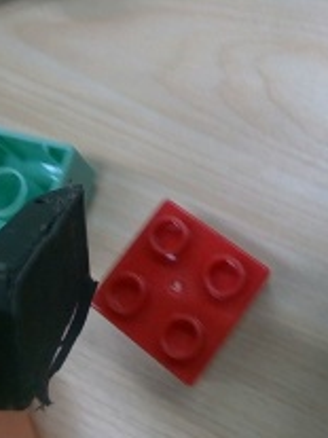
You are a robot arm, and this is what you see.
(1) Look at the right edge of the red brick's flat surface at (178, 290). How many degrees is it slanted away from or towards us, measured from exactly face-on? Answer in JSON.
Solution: {"direction": "towards", "degrees": 5}
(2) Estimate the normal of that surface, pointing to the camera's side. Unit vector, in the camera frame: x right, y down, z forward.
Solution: (-0.11, -0.25, -0.96)
